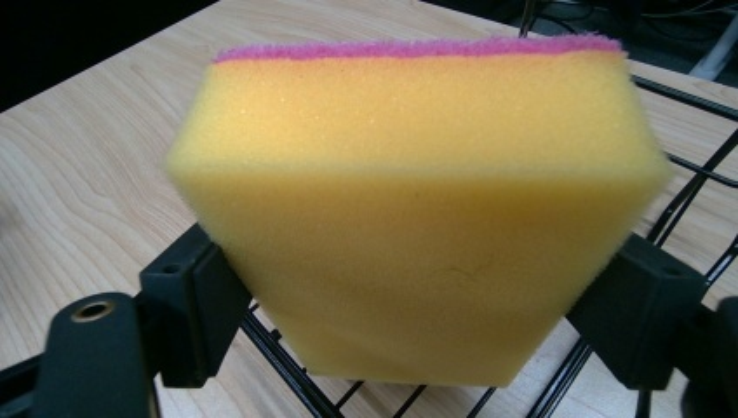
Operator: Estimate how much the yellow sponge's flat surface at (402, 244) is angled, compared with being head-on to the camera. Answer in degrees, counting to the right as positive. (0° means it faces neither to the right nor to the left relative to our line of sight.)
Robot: -5
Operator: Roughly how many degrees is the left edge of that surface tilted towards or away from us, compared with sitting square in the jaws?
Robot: 6 deg away from us
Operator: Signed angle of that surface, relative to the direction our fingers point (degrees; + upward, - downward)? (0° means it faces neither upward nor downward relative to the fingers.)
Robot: -33
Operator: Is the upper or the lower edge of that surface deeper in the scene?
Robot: The lower edge
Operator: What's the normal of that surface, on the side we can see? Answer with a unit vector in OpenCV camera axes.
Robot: [-0.10, 0.77, -0.63]
